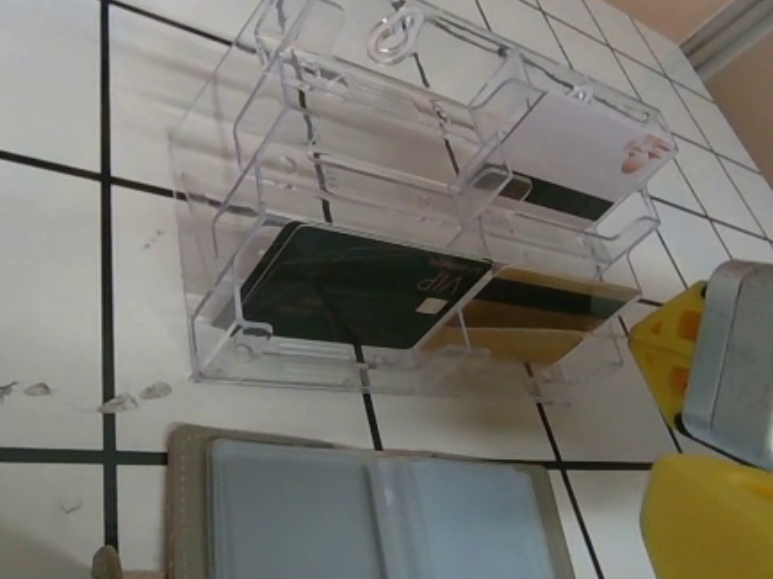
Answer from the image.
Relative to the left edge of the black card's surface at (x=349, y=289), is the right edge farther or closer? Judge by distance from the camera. Farther
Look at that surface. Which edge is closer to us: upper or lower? The upper edge
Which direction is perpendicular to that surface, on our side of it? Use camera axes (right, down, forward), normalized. [0.34, 0.77, -0.54]
